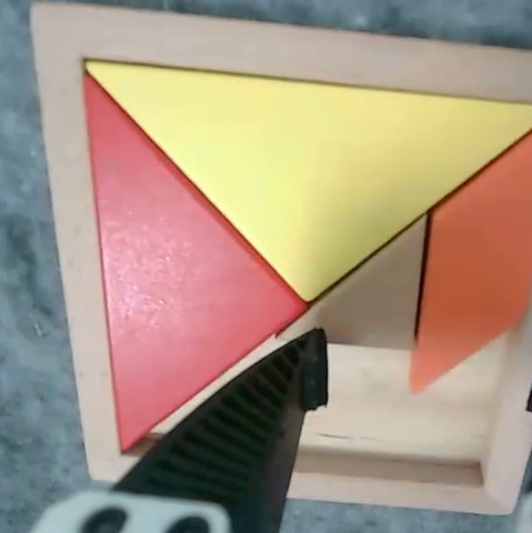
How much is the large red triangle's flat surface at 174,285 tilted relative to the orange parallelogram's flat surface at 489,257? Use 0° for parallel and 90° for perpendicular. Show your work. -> Normal (right, down, forward): x=-0.19, y=0.35, z=-0.92
Other normal: x=-0.18, y=0.36, z=-0.92
Result: 0°
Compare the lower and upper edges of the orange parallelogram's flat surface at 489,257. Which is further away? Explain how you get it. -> Normal (right, down, forward): x=-0.18, y=0.36, z=-0.92
Result: lower
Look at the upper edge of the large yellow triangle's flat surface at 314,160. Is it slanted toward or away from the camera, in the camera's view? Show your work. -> Normal (right, down, forward): x=-0.19, y=0.36, z=-0.92
Result: toward
